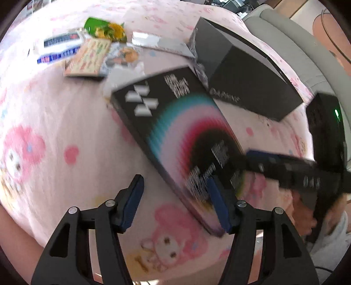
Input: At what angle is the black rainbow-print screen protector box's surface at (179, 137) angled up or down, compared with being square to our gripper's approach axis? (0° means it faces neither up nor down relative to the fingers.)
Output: up by 28 deg
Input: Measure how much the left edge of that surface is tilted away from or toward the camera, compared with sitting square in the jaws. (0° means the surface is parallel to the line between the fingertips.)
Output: toward the camera by 27 deg
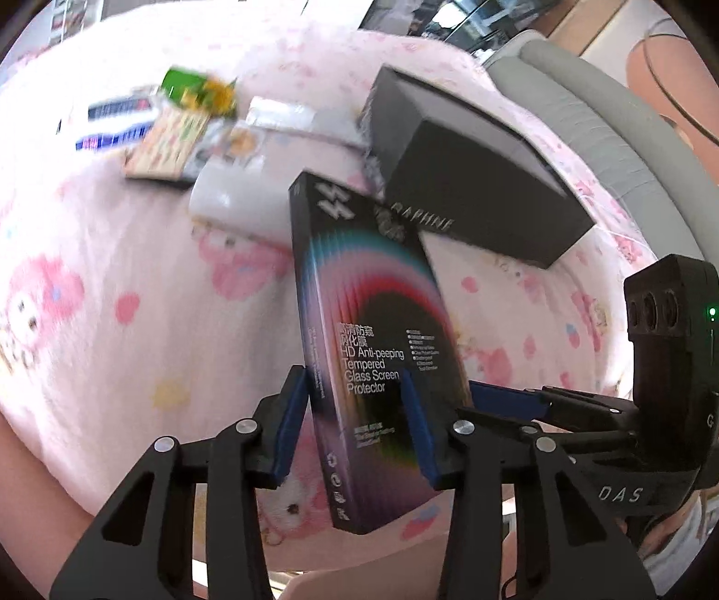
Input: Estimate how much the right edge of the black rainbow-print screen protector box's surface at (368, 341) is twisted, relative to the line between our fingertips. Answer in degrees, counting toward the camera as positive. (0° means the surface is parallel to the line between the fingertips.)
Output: -34
